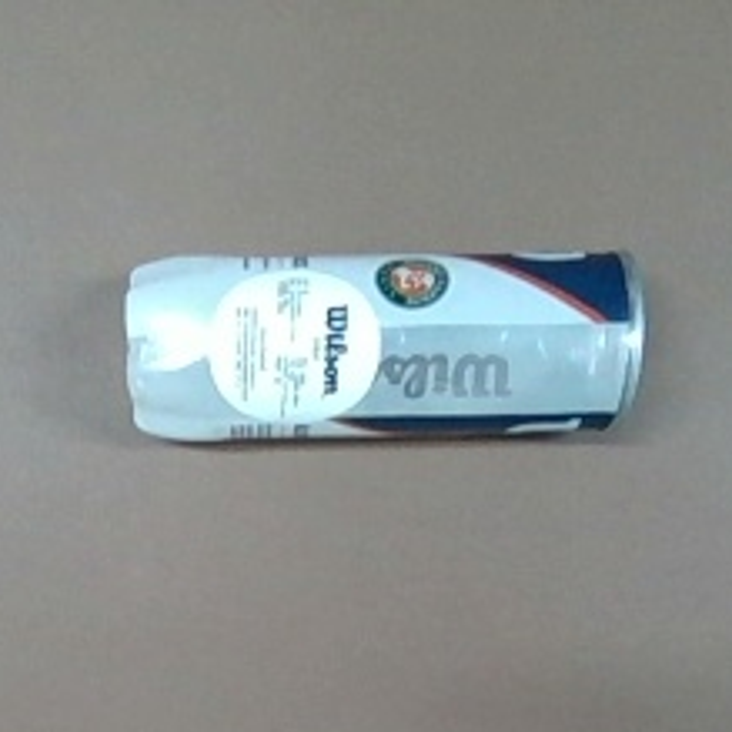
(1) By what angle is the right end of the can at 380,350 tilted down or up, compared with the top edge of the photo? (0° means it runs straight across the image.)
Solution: 1 deg up
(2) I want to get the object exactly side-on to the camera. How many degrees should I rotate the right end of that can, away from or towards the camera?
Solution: turn it 8 deg towards the camera
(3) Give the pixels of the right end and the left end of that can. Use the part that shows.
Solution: 642,344 and 126,356
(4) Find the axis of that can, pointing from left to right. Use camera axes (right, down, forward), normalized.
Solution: [0.99, -0.01, 0.12]
